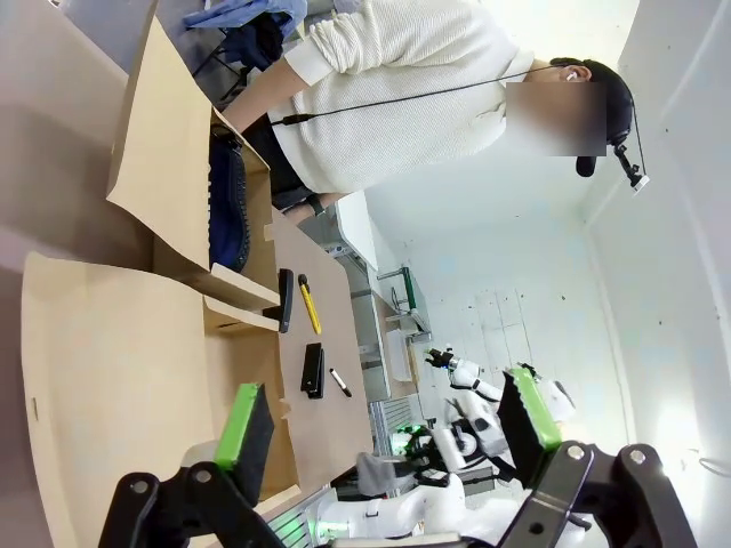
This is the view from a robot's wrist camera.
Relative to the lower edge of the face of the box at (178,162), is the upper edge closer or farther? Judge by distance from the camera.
Farther.
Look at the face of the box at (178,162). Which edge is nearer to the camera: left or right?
The left edge.
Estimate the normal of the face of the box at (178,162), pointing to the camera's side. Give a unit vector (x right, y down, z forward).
(0.99, -0.14, 0.01)
